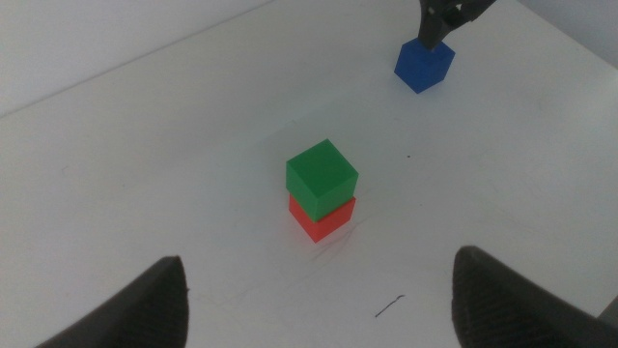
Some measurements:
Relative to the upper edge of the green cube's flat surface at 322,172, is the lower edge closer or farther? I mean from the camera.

closer

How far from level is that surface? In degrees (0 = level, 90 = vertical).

9°

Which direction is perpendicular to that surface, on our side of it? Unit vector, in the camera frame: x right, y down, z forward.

[0.09, -0.47, -0.88]

